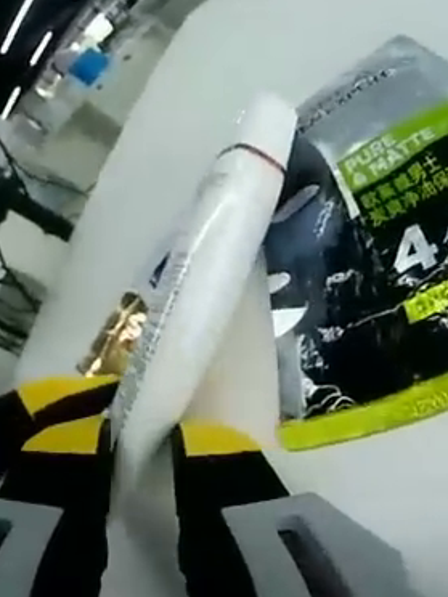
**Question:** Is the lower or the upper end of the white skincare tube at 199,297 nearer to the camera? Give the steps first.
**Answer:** Ends: lower 106,489; upper 277,97
Axis, upper to lower (right, down, forward): [-0.38, 0.91, -0.15]
Result: lower

